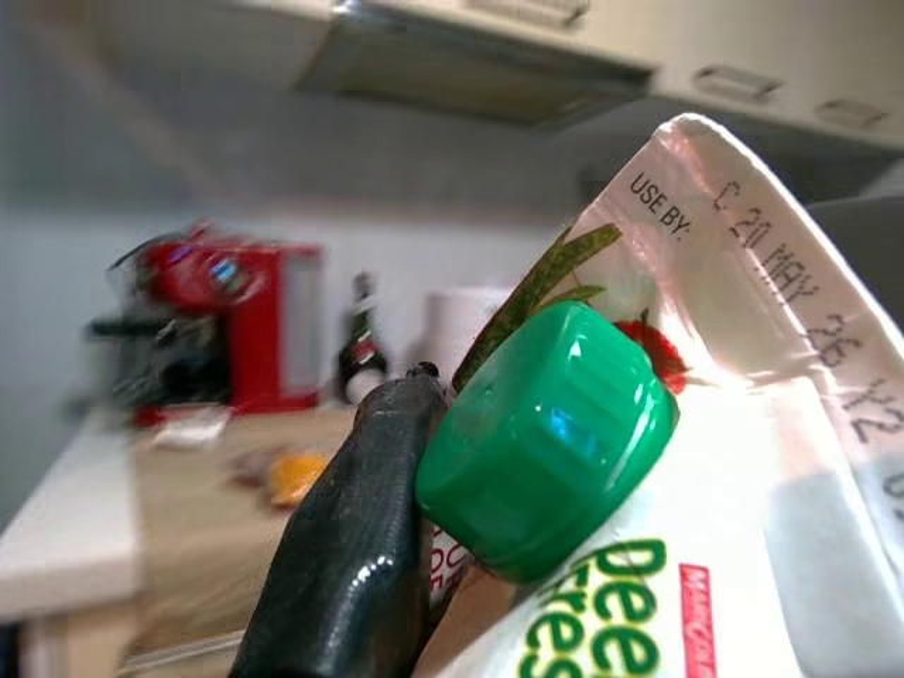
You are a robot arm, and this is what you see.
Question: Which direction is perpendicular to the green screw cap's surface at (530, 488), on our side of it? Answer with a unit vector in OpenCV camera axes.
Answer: (-0.09, 0.17, -0.98)

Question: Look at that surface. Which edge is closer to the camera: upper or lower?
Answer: Upper

